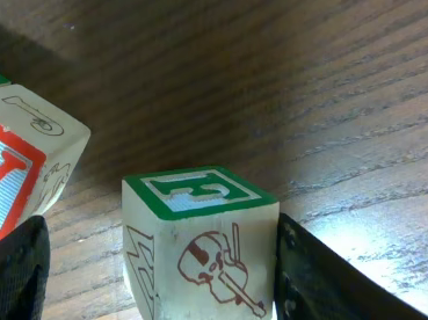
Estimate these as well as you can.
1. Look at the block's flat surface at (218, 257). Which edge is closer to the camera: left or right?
Left
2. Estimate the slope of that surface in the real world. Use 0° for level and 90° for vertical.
25 degrees
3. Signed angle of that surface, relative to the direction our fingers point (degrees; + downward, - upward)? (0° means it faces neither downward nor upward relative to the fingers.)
-22
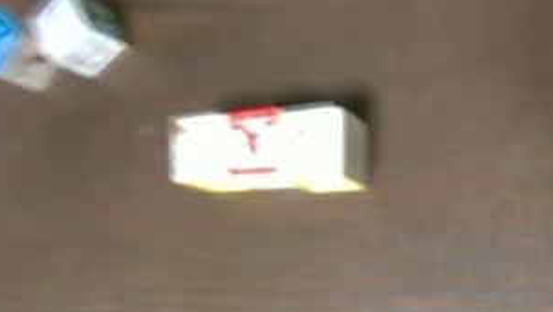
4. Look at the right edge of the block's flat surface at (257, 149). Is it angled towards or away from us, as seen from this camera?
Towards
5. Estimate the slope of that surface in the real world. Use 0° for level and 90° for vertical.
1 degree
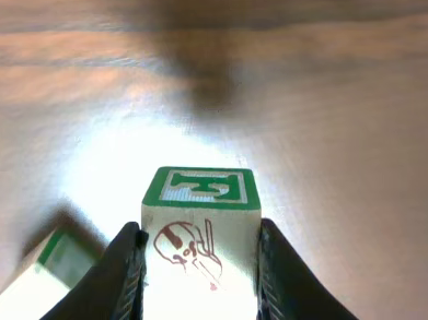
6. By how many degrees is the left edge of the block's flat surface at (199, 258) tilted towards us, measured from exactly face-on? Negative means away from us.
-6
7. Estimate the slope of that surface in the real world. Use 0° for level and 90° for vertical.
13 degrees
